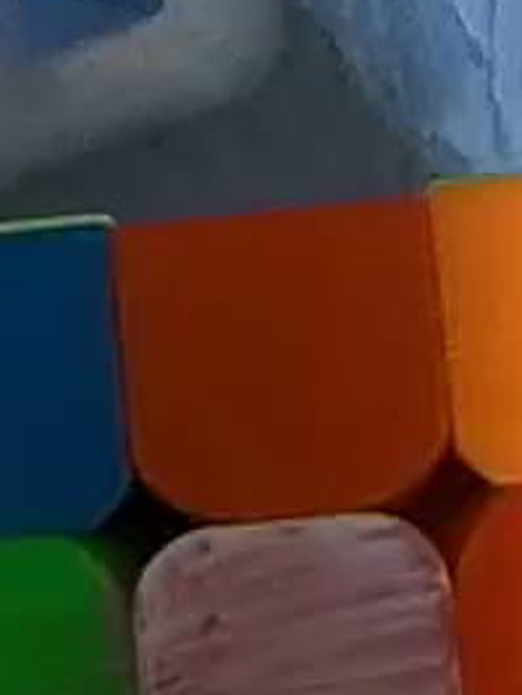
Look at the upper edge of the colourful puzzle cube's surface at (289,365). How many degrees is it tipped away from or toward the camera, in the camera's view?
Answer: 4° away from the camera
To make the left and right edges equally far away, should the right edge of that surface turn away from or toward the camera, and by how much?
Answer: turn it 4° away from the camera
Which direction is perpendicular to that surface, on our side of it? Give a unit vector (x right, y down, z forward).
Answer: (-0.09, -0.08, -0.99)
